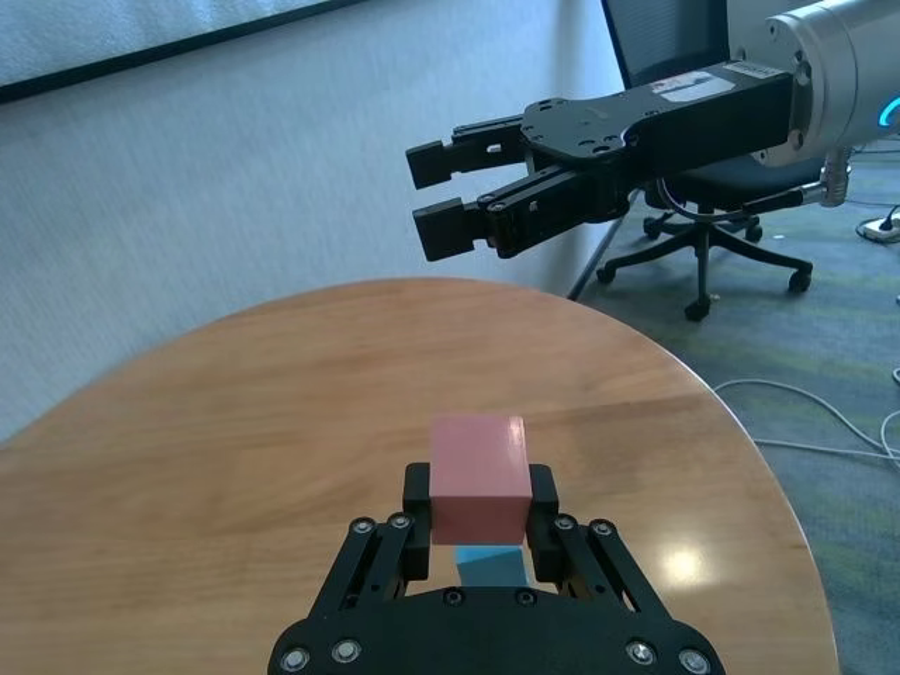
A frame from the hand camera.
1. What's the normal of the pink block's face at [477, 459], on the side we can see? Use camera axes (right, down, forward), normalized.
[0.01, -0.75, -0.66]
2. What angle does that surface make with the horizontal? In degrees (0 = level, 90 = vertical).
12°
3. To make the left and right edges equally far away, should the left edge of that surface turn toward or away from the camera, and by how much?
Turn it 4° away from the camera
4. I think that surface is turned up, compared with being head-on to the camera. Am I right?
Yes
